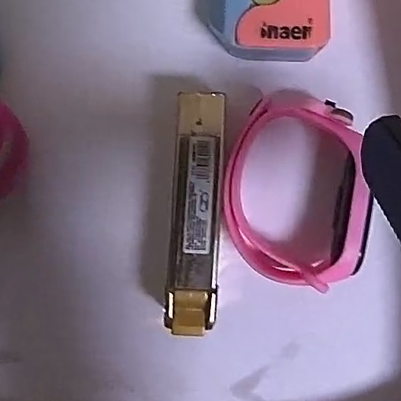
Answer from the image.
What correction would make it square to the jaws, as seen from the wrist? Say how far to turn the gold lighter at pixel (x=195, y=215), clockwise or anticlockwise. Turn it anticlockwise by 3°.
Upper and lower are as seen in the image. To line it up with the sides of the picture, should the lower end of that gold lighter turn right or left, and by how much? Turn it right by 3°.
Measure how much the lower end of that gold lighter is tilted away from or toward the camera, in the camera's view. Away by 7°.
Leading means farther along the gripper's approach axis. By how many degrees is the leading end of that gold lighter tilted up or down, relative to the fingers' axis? Up by 53°.
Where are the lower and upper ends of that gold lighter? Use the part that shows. (x=189, y=337) and (x=200, y=91)
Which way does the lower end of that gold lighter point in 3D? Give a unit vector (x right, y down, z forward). x=-0.03, y=1.00, z=0.08
